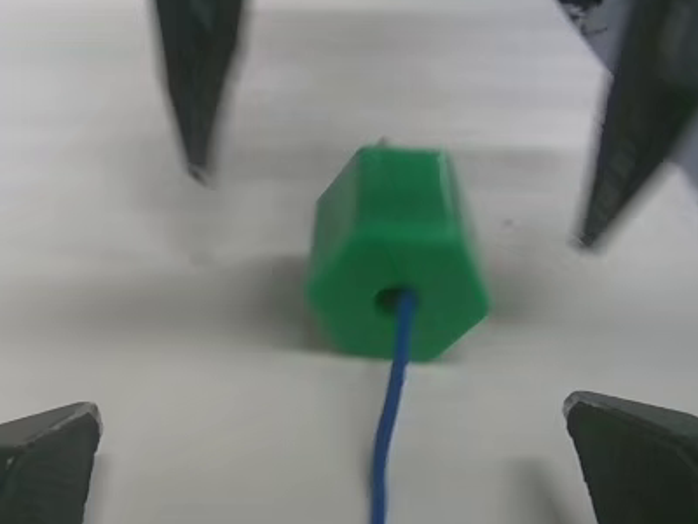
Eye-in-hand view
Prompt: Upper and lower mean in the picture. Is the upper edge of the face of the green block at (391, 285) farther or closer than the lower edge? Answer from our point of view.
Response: closer

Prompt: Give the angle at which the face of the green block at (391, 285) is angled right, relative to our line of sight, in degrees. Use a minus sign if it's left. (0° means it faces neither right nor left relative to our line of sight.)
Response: 0

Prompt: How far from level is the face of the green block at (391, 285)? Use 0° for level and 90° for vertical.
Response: 86 deg

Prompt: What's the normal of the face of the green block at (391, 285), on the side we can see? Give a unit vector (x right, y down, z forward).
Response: [-0.05, 0.57, -0.82]

